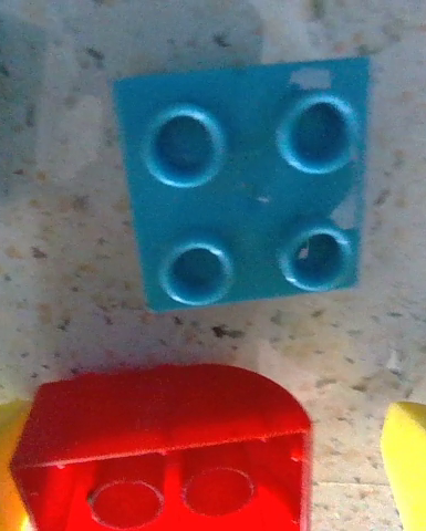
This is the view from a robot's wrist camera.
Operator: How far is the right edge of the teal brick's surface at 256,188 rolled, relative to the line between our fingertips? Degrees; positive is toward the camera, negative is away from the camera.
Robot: -4
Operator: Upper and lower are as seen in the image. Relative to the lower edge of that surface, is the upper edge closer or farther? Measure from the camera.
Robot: Closer
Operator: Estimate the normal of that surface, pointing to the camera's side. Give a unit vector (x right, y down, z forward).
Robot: x=0.07, y=0.38, z=-0.92
